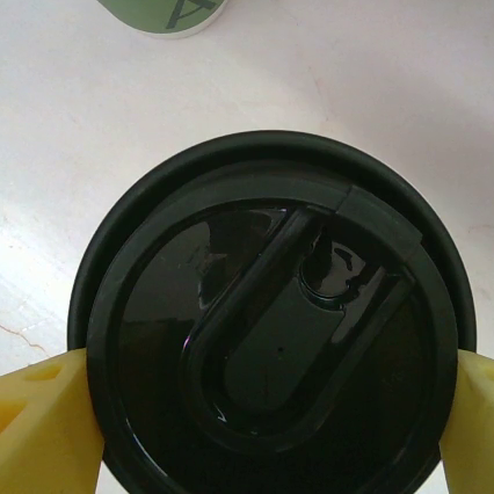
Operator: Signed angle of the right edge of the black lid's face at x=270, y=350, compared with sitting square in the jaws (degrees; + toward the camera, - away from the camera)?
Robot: 0
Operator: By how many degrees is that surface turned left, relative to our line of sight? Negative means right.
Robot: 0
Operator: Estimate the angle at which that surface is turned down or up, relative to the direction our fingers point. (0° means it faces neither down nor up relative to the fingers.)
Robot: 25 deg up
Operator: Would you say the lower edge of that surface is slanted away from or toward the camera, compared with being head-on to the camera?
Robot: away
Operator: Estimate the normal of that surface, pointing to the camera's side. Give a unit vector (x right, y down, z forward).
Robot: [-0.06, 0.10, -0.99]
